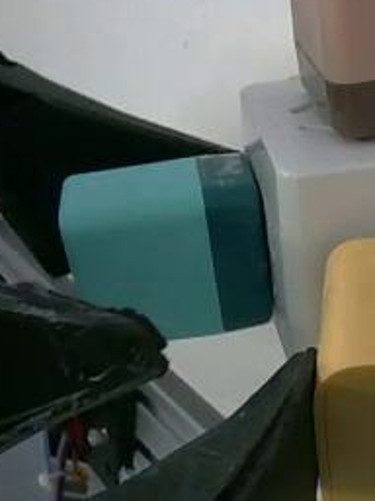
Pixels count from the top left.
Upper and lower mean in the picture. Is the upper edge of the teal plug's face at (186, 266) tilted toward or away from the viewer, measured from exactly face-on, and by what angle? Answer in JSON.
{"direction": "toward", "degrees": 20}
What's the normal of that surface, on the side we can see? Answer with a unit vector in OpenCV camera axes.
[-0.07, 0.33, -0.94]
